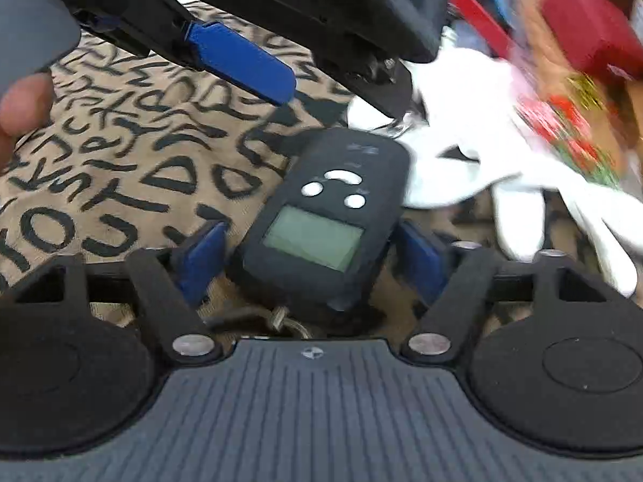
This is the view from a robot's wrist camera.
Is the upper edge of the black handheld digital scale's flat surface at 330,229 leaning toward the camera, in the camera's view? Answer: No
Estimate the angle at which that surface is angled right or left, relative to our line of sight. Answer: 6° left
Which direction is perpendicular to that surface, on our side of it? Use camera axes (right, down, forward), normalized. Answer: [-0.10, -0.52, -0.85]
